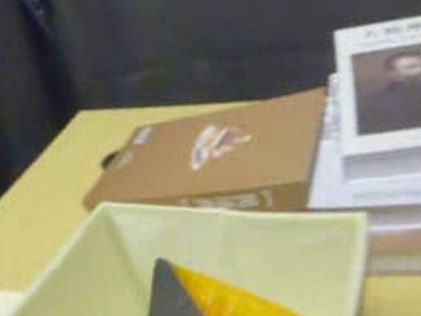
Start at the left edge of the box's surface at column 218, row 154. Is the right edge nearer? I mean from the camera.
Yes.
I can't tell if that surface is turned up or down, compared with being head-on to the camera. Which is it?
Up.
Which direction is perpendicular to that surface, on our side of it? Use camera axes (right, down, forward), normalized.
(-0.39, -0.76, -0.52)
